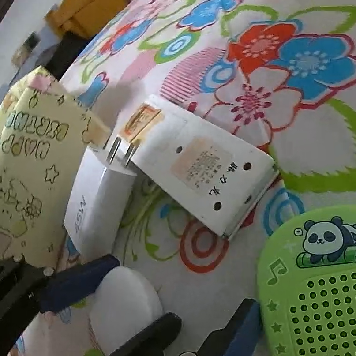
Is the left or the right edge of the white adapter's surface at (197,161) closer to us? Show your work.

Normal (right, down, forward): (-0.55, -0.41, -0.73)
Result: the right edge

